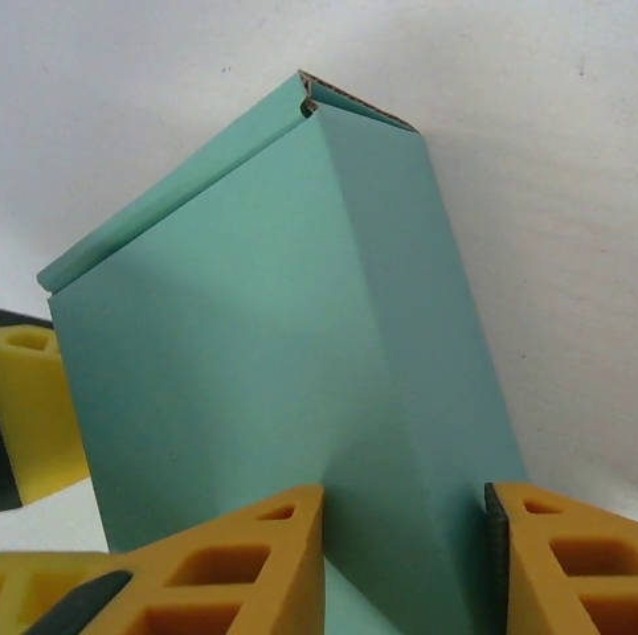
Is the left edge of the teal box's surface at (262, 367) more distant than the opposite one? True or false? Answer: True
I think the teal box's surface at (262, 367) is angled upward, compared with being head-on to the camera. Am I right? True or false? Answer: False
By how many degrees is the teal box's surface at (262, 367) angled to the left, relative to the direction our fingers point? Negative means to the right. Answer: 32
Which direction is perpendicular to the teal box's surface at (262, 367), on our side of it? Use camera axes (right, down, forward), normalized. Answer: (-0.65, 0.07, -0.76)
